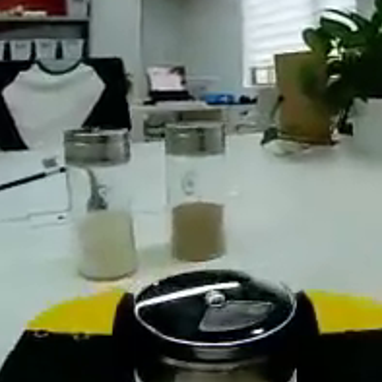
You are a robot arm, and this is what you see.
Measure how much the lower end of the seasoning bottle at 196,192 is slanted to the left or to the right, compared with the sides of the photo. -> right by 1°
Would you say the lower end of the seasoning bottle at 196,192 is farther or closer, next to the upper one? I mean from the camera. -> farther
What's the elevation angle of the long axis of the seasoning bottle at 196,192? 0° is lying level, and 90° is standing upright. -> 88°
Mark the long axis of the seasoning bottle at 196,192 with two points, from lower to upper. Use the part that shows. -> 198,260 and 194,123
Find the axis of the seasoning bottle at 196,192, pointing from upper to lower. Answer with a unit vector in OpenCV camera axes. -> x=0.02, y=0.97, z=0.23
